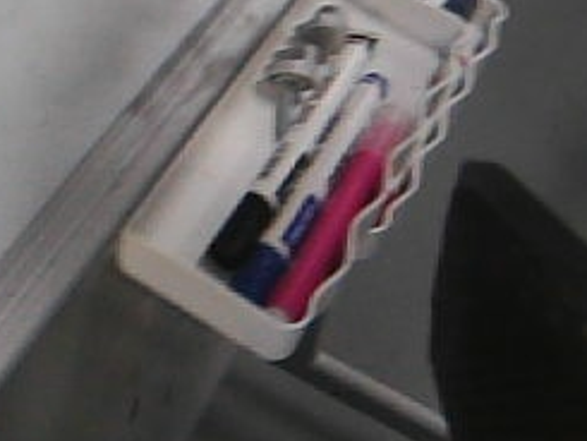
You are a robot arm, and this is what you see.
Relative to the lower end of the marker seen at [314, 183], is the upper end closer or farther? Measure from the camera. Farther.
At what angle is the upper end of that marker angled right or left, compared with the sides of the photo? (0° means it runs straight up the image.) 30 degrees right.
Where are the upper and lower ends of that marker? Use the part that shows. [378, 73] and [247, 297]
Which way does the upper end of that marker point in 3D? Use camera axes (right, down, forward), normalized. x=0.43, y=-0.69, z=0.58
